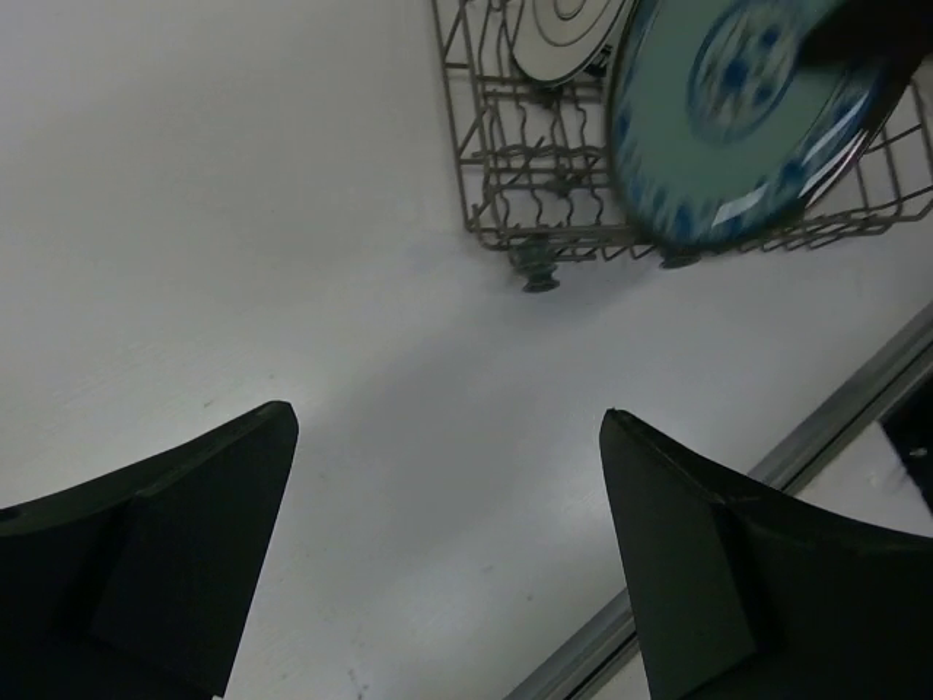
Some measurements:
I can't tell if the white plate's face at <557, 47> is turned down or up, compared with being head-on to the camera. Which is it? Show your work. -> Normal (right, down, forward): x=-0.76, y=-0.11, z=-0.65
Result: up
